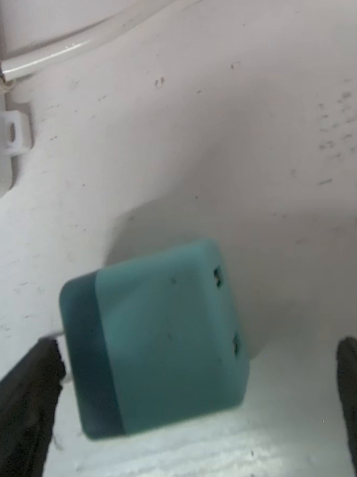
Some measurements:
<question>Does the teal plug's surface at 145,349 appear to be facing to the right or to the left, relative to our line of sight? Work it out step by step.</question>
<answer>Normal (right, down, forward): [-0.25, 0.12, -0.96]
Result: Left.</answer>
